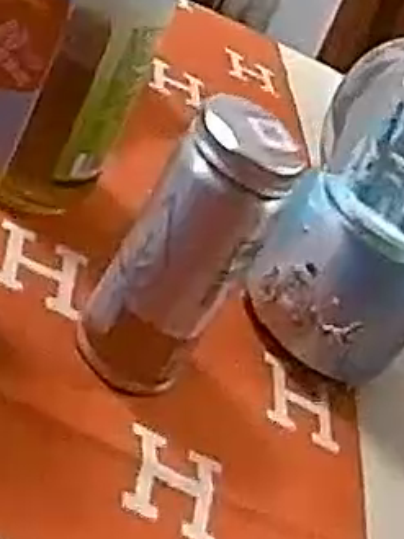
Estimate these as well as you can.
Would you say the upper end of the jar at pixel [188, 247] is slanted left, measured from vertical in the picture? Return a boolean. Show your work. Ends: upper [261, 107]; lower [104, 380]
Result: False
